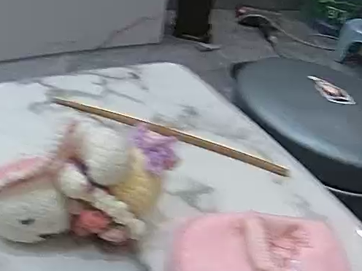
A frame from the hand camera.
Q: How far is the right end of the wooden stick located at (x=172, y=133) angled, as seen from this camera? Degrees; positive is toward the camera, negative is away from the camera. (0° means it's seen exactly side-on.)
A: 9
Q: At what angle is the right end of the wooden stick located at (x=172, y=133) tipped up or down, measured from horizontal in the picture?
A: Down by 17°
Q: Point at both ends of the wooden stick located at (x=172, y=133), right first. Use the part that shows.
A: (x=289, y=172) and (x=53, y=98)
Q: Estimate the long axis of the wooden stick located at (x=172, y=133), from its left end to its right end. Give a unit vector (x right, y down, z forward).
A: (0.95, 0.29, -0.13)
